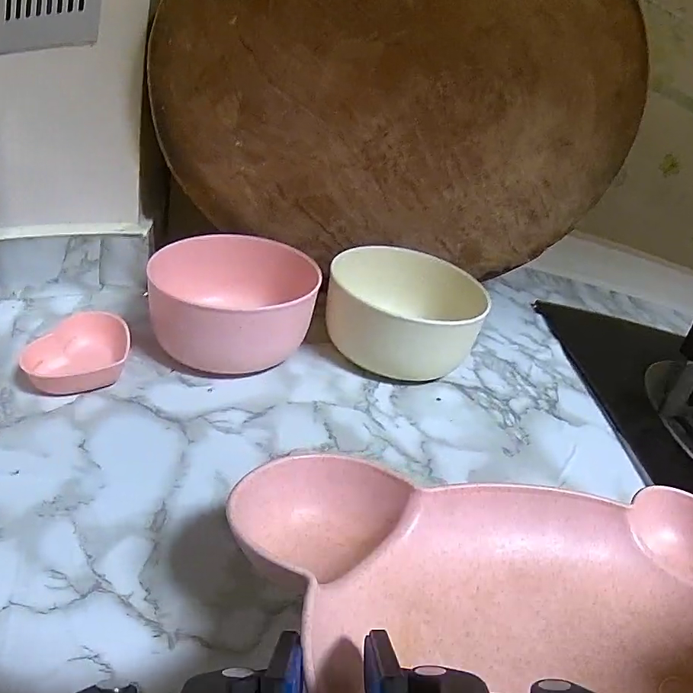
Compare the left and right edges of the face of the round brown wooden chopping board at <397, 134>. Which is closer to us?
the left edge

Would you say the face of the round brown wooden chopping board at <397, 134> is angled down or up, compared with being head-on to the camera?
down

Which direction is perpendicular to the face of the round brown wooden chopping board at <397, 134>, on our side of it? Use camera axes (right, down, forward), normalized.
x=0.23, y=0.60, z=-0.77

